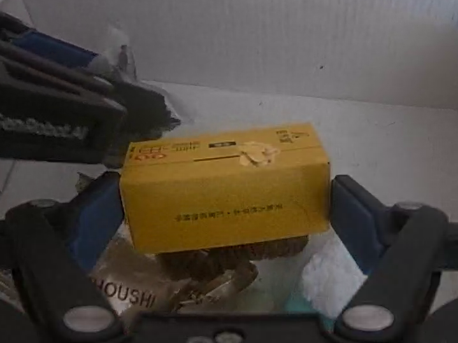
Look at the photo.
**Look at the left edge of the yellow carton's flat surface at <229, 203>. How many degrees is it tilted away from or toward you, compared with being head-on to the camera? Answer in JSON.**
{"direction": "toward", "degrees": 7}

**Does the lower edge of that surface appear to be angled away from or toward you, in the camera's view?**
Away

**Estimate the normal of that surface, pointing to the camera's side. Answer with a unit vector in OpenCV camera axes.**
[0.11, 0.43, -0.90]

